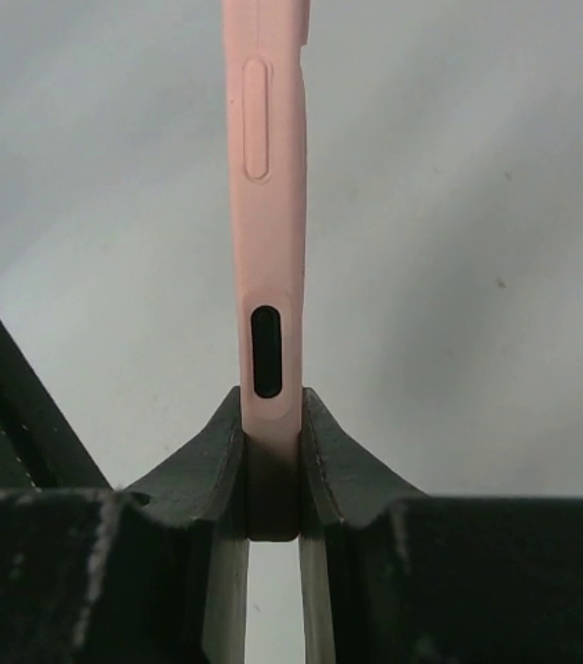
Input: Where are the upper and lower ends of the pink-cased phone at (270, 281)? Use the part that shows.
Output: (268, 0) and (273, 539)
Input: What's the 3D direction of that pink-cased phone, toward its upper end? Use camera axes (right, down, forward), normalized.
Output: [0.00, -0.95, -0.32]
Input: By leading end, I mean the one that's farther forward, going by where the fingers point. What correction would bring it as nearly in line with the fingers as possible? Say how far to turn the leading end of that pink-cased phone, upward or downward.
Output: turn it downward by 58 degrees
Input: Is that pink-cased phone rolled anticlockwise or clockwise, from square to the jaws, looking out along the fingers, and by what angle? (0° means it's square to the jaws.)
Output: 0 degrees
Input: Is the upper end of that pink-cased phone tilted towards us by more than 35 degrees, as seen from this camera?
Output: no
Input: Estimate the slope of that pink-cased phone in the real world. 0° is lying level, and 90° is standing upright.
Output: 33 degrees
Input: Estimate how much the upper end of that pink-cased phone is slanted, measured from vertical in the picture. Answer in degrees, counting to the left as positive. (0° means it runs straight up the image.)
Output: 1
